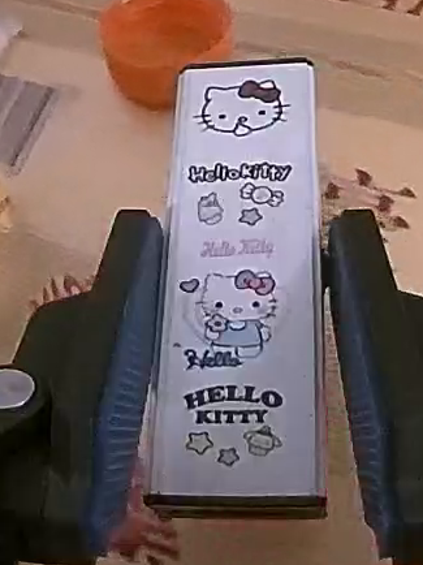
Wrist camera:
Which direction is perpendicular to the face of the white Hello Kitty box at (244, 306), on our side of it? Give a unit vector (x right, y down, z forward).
(-0.10, -0.37, -0.92)
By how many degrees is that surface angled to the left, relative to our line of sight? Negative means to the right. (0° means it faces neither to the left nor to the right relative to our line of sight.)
4
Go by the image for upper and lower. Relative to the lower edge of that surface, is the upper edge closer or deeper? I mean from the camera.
Deeper.
